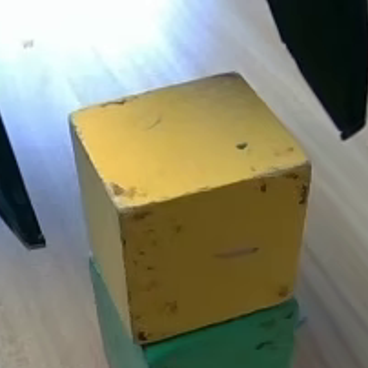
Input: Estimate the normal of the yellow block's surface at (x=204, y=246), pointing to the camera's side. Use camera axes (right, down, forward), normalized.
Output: [0.31, 0.42, -0.85]
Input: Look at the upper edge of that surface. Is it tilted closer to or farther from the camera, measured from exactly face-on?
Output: Closer.
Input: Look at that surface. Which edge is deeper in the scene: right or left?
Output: Right.
